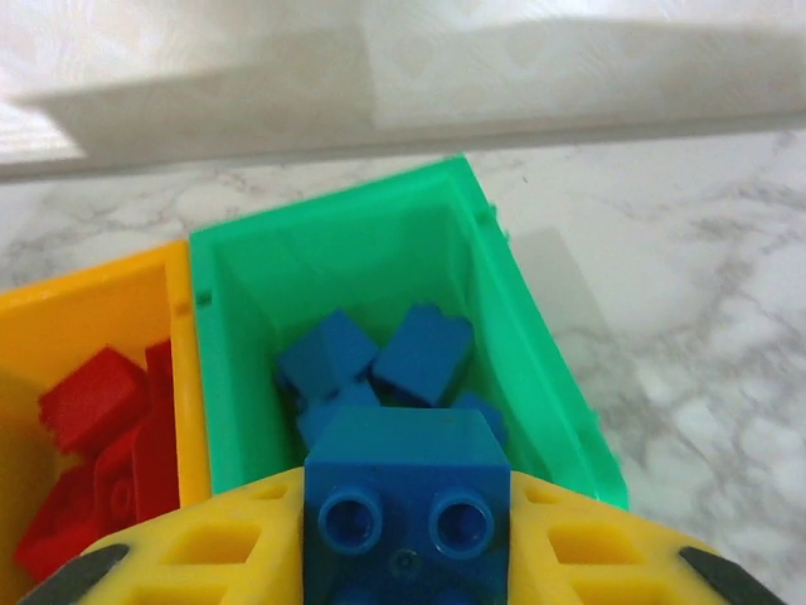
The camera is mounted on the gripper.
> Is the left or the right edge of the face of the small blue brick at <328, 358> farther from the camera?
left
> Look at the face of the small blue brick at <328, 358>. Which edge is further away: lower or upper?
upper
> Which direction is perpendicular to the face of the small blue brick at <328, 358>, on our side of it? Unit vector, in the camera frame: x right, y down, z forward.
[-0.12, -0.49, -0.86]
